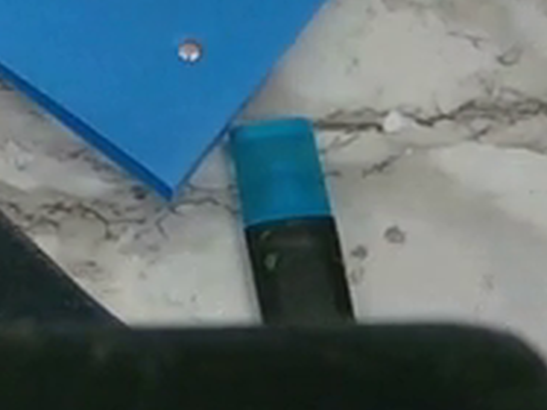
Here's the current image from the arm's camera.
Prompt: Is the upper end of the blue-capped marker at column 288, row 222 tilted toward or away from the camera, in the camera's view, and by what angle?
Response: 15° away from the camera

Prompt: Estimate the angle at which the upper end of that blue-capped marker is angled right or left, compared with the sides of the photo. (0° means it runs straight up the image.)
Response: 13° left

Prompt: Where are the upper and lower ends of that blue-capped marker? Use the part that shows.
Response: column 265, row 121 and column 311, row 326

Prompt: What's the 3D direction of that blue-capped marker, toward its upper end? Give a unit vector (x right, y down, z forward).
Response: (-0.18, -0.94, 0.27)

